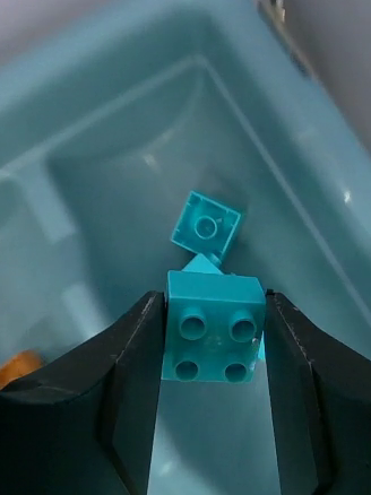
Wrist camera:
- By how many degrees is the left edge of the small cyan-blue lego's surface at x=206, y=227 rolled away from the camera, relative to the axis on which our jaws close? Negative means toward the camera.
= 7
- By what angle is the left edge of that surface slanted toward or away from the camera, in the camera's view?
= 9° away from the camera
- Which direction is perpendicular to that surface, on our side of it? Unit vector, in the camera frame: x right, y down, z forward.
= (-0.20, -0.03, -0.98)
